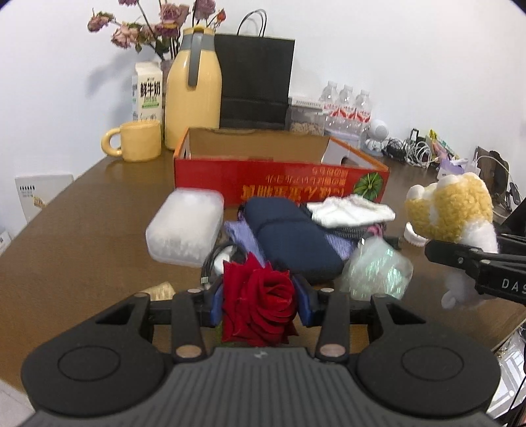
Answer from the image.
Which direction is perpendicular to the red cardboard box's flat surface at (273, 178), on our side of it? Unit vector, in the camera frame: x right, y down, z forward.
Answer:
[0.20, 0.53, -0.82]
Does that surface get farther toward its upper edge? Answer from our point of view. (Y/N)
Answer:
N
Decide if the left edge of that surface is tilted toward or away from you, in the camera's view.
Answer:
Toward.
